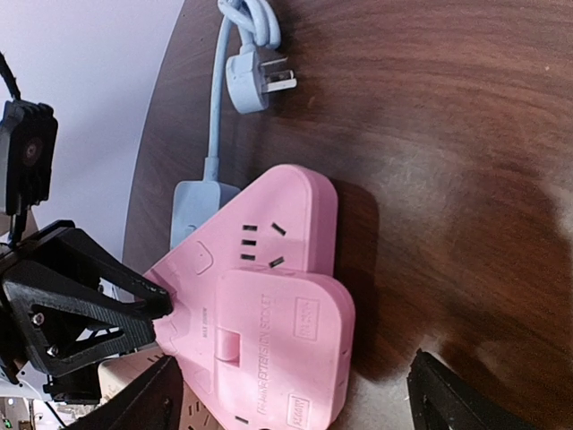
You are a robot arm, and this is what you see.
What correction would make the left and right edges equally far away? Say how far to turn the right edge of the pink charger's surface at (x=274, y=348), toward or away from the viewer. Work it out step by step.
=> Normal (right, down, forward): (-0.53, -0.09, -0.84)
Result: turn it 36° away from the viewer
